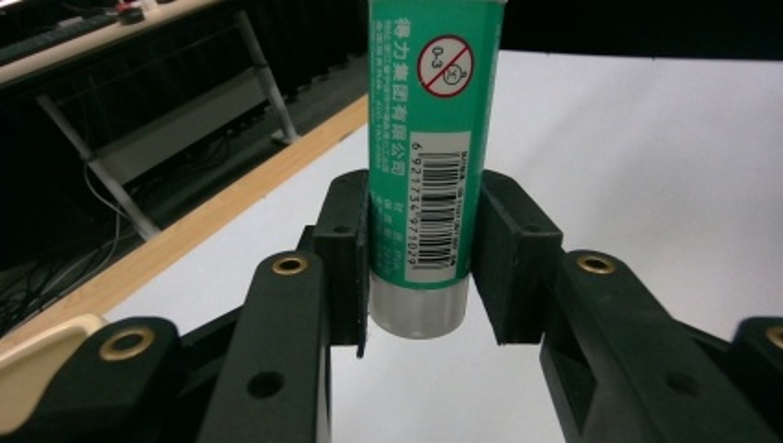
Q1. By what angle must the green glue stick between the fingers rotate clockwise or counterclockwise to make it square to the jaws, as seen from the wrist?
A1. 0°

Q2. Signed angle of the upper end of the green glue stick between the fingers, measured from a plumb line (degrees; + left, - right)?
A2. -14

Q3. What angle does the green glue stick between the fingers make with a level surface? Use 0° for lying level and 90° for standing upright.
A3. 71°

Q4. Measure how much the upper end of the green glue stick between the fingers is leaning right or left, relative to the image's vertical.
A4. right by 2°

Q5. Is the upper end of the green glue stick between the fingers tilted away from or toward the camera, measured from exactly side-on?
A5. toward the camera

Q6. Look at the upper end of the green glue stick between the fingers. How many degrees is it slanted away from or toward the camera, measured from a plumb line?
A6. away from the camera by 14°

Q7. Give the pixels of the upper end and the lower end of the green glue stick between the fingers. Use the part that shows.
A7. column 430, row 0 and column 416, row 337

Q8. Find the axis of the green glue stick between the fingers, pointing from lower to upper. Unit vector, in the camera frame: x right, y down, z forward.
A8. (0.00, -0.90, -0.44)

